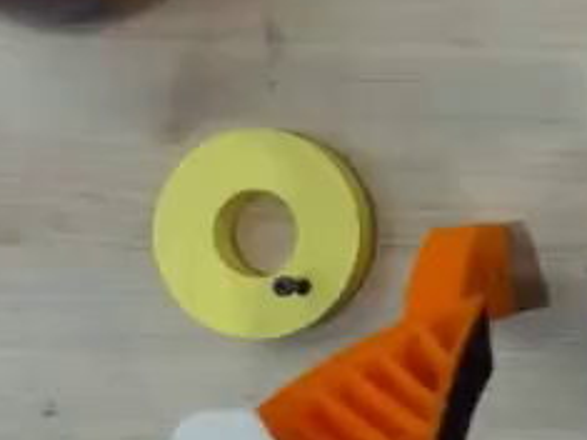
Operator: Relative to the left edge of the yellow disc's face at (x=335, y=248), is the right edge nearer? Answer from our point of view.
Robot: yes
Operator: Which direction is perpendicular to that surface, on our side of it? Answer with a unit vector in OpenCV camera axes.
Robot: x=-0.44, y=-0.01, z=-0.90
